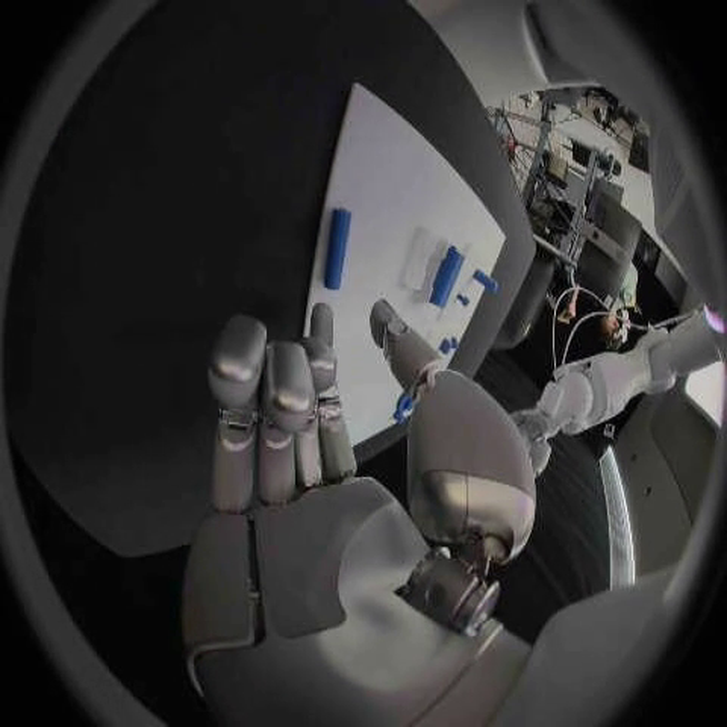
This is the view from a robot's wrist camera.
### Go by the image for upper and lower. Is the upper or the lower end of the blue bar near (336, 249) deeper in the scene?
The lower end.

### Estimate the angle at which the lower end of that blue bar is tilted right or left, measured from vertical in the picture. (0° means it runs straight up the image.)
8° left.

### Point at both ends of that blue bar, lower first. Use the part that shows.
(331, 290) and (342, 208)

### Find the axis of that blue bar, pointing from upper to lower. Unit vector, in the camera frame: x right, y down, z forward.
[-0.22, 0.81, 0.54]

